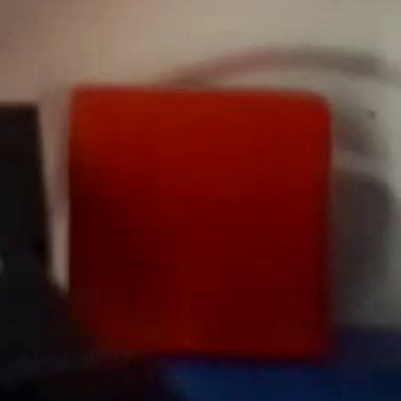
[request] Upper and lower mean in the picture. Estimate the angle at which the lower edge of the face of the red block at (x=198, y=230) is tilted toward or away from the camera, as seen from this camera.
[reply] toward the camera by 1°
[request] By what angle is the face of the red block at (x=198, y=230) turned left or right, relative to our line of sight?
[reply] right by 5°
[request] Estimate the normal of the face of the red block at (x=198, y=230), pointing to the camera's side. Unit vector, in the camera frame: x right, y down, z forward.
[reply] (0.09, -0.03, -1.00)
